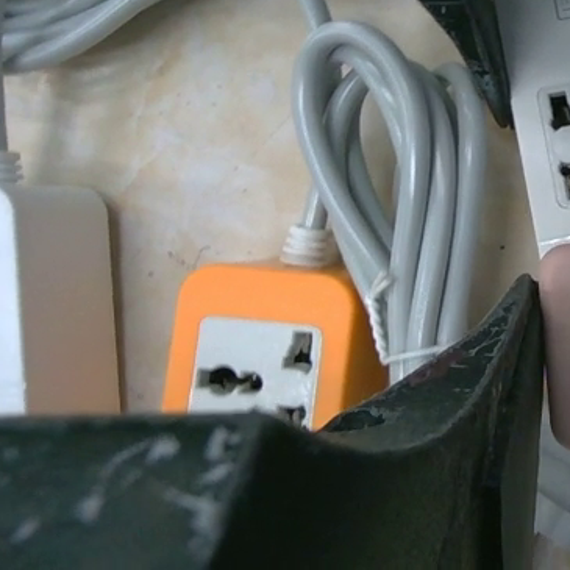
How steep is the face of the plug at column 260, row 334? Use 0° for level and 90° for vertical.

1°

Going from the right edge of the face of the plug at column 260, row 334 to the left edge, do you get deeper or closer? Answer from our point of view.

deeper

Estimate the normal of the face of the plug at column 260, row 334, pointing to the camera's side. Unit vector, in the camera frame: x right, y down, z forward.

[-0.47, 0.05, -0.88]

